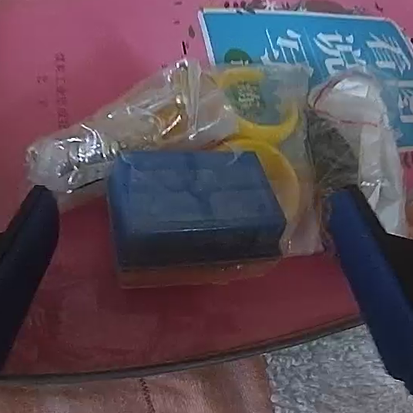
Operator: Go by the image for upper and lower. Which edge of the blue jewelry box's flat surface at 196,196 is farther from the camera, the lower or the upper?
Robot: upper
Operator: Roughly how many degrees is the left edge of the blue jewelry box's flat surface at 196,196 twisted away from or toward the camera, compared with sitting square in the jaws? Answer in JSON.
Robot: {"direction": "toward", "degrees": 9}
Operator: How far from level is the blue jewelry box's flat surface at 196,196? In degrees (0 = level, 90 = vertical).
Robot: 7°
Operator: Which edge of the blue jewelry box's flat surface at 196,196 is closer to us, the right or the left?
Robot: left
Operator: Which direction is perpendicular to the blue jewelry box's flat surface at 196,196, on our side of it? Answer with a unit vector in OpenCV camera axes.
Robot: (0.19, -0.51, -0.84)
